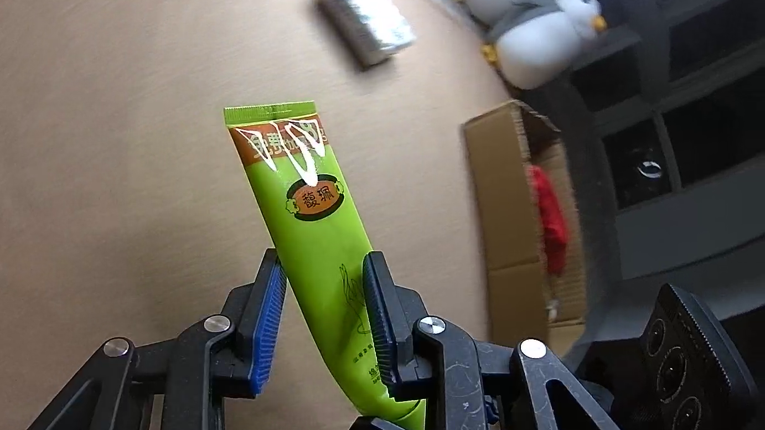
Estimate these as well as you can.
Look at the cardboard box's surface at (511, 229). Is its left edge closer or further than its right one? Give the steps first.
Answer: Normal (right, down, forward): x=-0.76, y=-0.01, z=-0.65
Result: further
